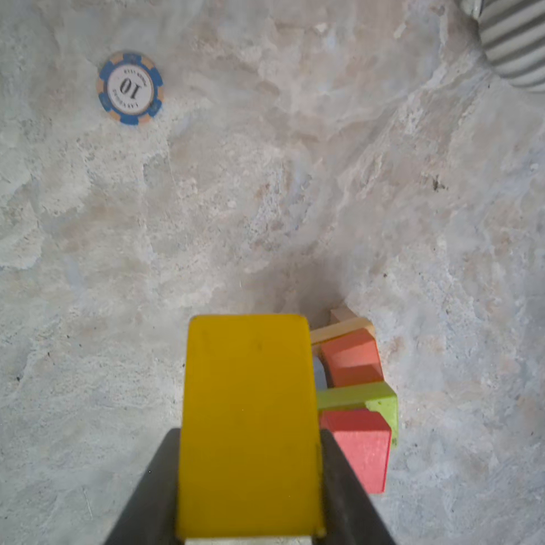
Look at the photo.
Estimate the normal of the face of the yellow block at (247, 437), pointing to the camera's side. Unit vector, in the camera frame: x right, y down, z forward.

(0.06, -0.43, -0.90)

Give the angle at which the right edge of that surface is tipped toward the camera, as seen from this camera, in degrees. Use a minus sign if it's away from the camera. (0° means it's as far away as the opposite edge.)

0

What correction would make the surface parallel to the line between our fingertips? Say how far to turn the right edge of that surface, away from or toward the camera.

0 degrees

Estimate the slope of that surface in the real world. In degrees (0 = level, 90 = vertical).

40 degrees

